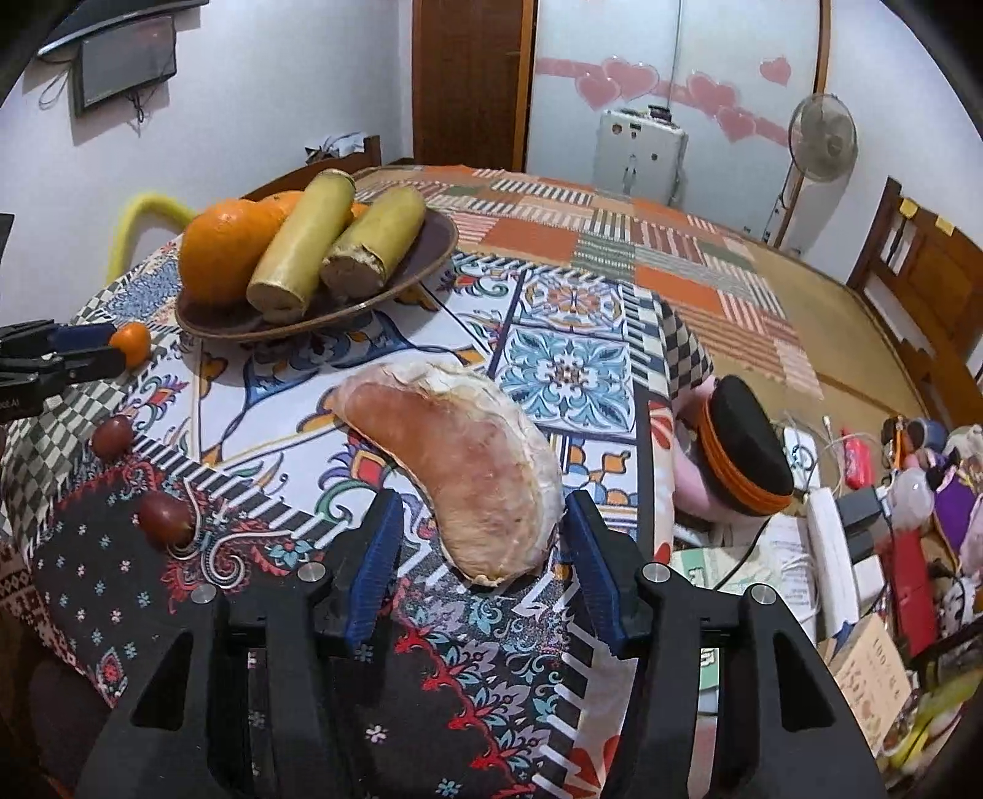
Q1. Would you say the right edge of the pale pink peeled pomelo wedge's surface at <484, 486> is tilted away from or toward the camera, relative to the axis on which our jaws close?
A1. Toward.

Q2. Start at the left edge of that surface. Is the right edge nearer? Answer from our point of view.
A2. Yes.

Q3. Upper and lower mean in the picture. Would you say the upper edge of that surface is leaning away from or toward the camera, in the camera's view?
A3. Away.

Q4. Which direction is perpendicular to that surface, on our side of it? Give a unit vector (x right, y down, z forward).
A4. x=-0.28, y=-0.41, z=-0.87

